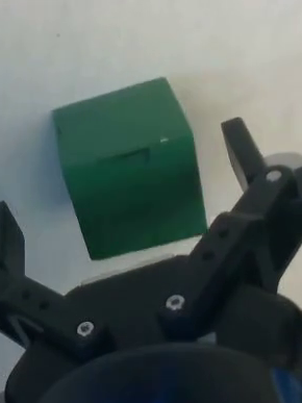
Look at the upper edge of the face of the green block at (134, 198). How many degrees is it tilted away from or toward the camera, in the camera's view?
toward by 33 deg
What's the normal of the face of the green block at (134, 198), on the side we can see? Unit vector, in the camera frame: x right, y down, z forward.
(0.16, 0.55, -0.82)
